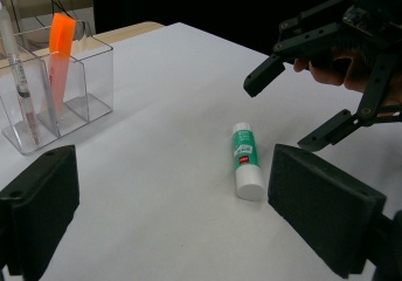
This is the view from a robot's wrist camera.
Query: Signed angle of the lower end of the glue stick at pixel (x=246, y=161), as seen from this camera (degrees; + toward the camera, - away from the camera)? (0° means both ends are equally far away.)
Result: 44
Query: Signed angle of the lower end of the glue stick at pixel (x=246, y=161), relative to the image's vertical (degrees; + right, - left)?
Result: 8
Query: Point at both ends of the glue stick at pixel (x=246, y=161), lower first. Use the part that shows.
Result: (x=251, y=201) and (x=241, y=122)
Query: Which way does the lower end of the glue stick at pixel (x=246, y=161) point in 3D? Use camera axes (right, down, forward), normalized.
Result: [-0.03, 0.67, -0.74]
